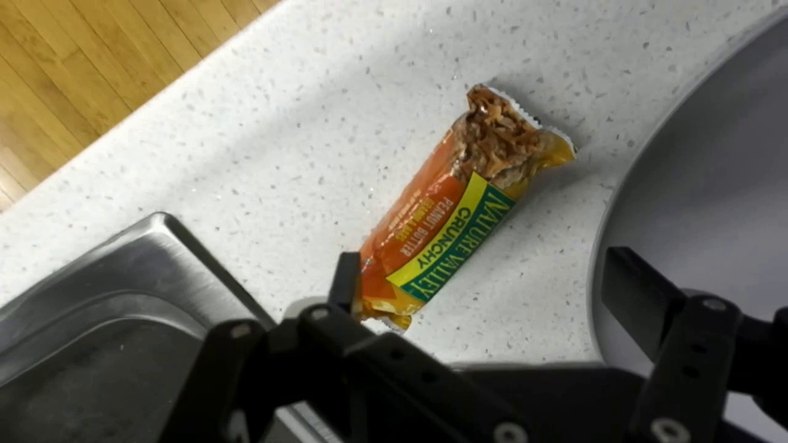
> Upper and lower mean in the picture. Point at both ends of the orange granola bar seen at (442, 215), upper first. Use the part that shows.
(525, 106) and (362, 321)
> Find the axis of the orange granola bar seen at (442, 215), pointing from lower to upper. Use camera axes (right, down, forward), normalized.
x=0.54, y=-0.76, z=-0.37
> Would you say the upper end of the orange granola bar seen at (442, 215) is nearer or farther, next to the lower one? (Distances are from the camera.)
nearer
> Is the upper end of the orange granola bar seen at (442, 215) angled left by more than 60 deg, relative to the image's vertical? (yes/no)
no
